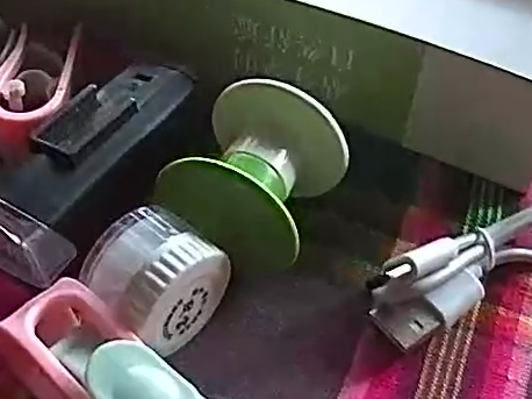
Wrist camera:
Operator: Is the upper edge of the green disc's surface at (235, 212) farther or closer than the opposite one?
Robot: Closer
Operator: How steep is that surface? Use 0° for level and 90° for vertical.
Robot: 79°
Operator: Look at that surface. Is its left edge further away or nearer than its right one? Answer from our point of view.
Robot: Further away
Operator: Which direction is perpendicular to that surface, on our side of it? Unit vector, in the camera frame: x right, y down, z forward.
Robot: [-0.34, 0.54, -0.77]
